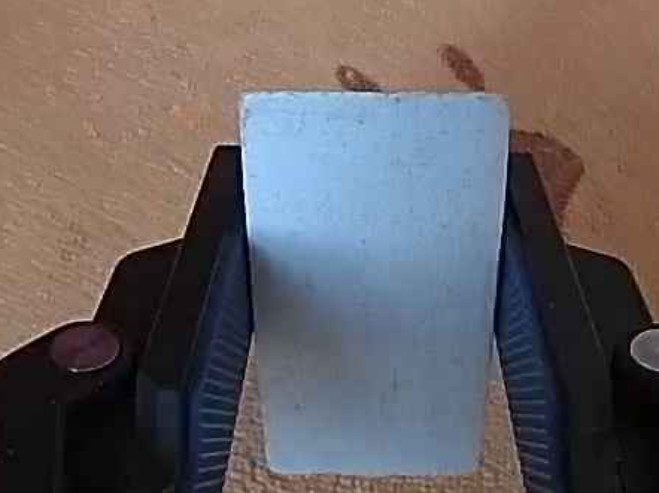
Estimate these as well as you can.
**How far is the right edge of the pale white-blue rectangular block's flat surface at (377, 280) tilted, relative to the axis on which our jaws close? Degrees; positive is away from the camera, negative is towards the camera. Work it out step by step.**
Normal (right, down, forward): [-0.07, 0.52, -0.85]
Line between the fingertips: [1.00, 0.01, -0.03]
Result: -2

